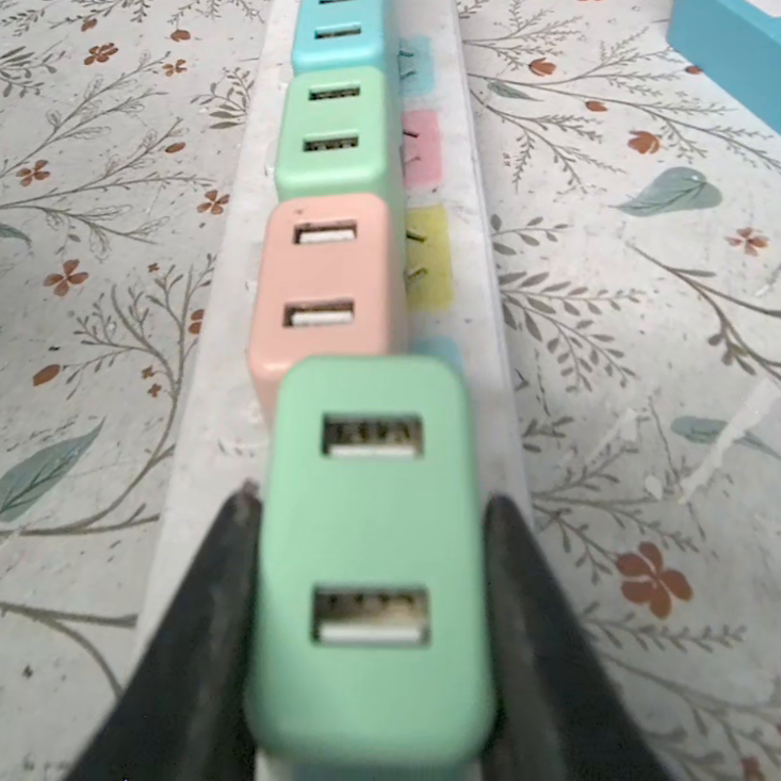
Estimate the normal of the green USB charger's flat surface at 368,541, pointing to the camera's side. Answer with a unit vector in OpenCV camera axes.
(0.00, -0.43, -0.91)

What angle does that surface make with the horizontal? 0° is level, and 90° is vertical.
9°.

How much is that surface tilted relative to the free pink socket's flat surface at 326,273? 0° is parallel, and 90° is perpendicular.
8°.

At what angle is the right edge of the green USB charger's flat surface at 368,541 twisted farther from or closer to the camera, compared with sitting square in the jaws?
1° closer.

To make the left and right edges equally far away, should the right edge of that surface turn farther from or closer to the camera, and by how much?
Turn it 1° farther from the camera.

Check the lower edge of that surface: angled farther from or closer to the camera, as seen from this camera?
Closer.

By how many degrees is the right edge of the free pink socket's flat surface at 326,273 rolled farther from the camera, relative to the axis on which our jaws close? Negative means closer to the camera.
-7

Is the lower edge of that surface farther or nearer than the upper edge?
Nearer.

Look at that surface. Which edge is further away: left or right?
Left.

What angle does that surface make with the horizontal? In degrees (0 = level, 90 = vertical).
2°.

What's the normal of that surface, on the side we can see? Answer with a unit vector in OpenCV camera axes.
(-0.11, -0.49, -0.87)

